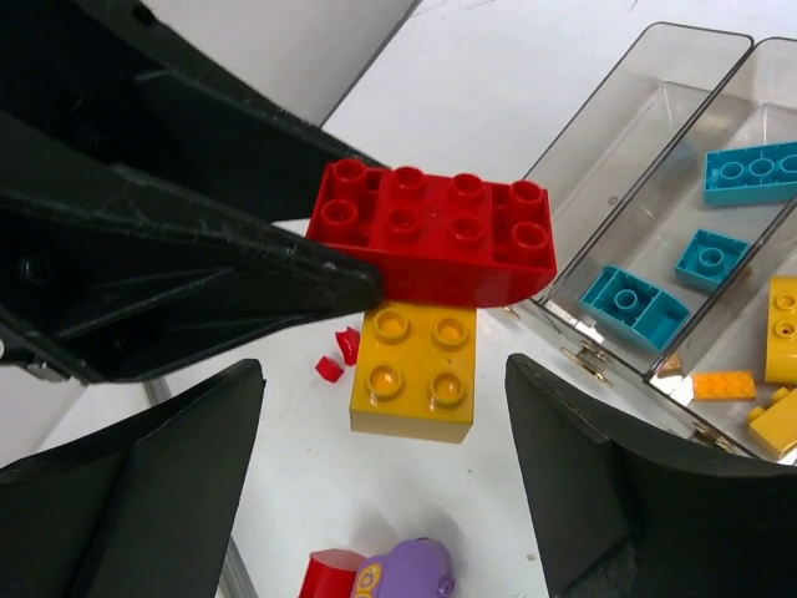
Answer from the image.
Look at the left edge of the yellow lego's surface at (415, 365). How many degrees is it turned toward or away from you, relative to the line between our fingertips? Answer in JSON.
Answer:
{"direction": "toward", "degrees": 3}
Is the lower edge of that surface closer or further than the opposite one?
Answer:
closer
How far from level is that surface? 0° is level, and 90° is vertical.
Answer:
35 deg
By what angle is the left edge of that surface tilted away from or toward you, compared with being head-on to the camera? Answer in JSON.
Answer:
{"direction": "toward", "degrees": 4}
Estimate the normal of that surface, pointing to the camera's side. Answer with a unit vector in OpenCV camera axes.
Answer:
(0.04, -0.43, -0.90)
